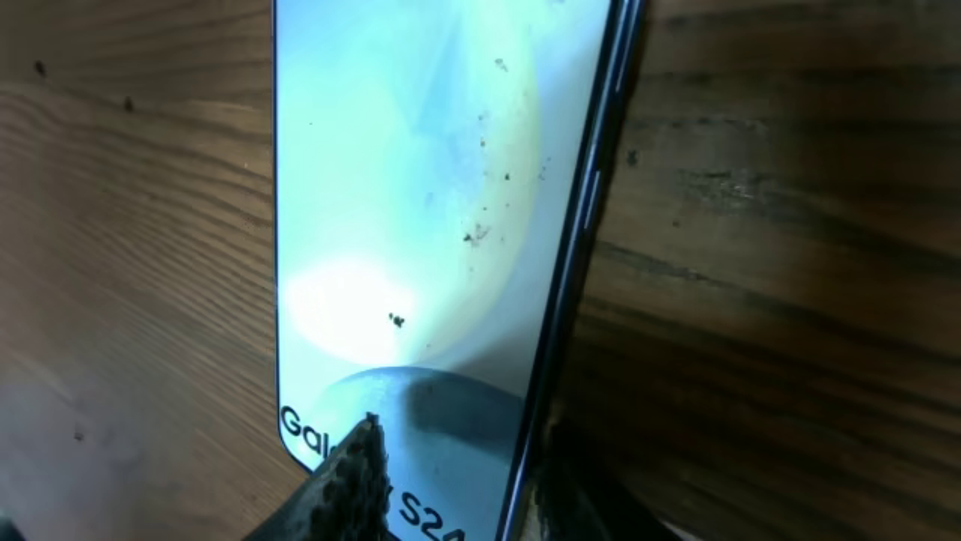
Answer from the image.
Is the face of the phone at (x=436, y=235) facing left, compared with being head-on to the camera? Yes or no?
Yes.
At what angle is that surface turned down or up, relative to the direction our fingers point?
9° up.
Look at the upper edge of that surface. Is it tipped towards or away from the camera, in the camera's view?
Towards.
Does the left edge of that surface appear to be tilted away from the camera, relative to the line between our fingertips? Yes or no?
Yes.
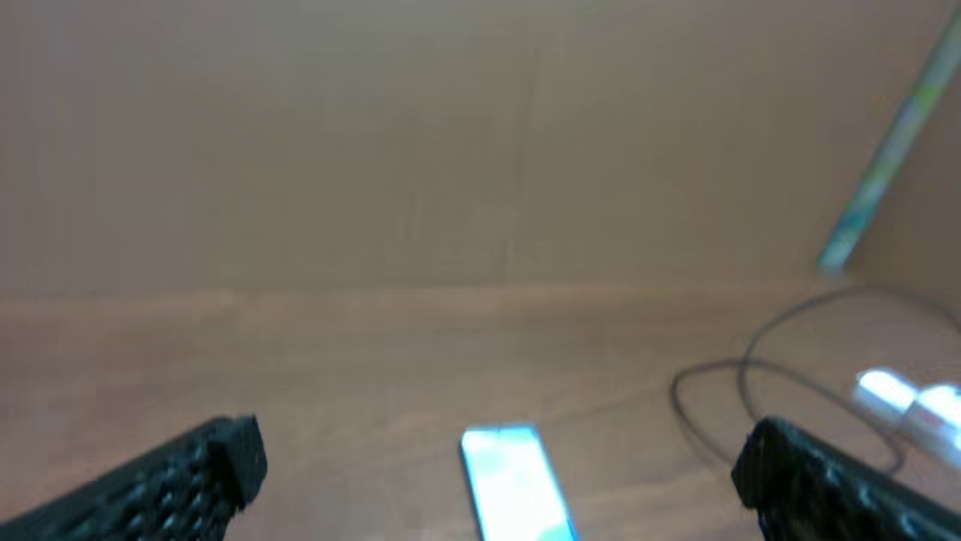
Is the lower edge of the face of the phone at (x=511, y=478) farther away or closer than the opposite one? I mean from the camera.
Closer.
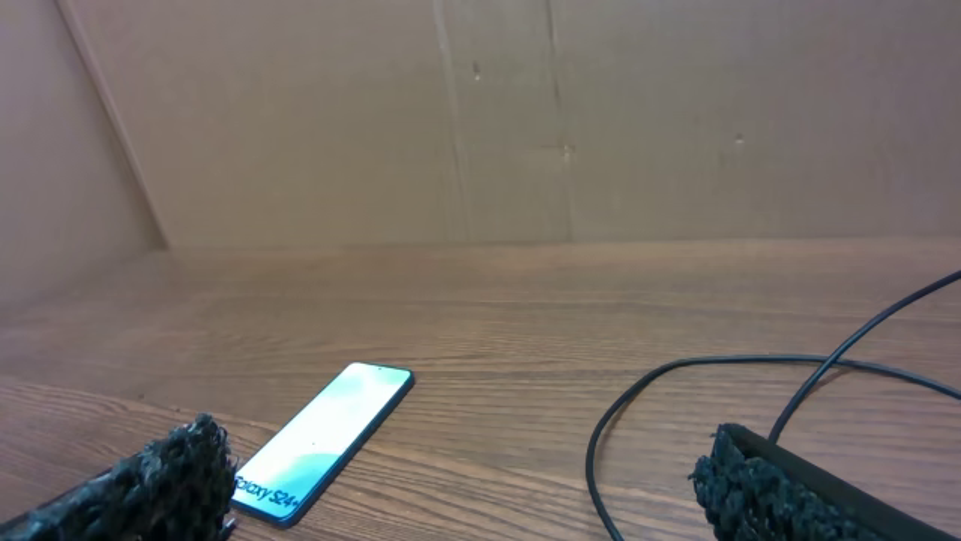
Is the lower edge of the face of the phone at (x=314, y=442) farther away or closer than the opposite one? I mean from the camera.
Closer.
